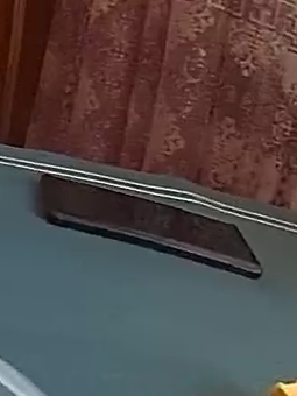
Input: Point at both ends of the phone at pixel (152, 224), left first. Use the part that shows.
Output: (37, 196) and (264, 259)
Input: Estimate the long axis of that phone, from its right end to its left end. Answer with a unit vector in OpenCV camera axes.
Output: (-0.93, -0.22, -0.28)
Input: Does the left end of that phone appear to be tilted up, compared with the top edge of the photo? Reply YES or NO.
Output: YES
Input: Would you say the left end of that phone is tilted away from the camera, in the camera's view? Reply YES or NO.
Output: NO
